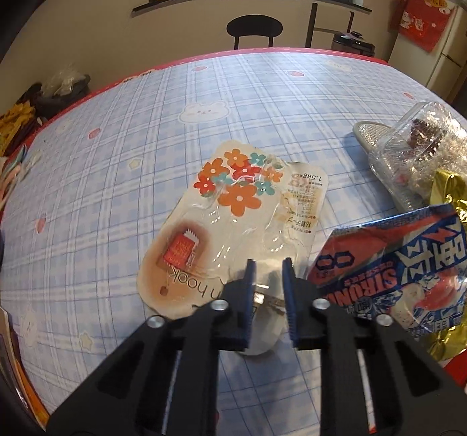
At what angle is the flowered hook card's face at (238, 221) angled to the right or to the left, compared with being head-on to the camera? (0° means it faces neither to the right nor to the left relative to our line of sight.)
3 degrees left
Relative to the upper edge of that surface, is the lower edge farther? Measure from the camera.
No
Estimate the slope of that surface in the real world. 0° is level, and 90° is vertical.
3 degrees
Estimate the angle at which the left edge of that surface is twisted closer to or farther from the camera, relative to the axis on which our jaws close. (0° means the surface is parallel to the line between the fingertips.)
4 degrees closer
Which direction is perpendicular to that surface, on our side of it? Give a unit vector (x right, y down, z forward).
x=-0.07, y=-0.49, z=-0.87
